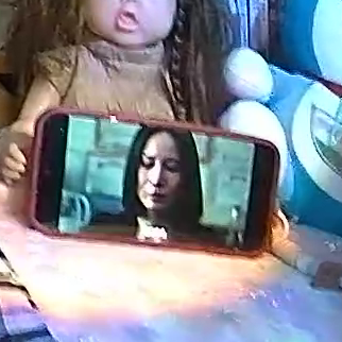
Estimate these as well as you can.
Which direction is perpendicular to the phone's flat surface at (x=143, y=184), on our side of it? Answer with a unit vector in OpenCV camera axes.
[0.34, 0.08, -0.94]
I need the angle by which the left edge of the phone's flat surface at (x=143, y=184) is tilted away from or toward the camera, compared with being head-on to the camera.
toward by 18°
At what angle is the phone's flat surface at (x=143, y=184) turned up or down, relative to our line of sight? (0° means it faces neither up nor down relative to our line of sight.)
down by 6°
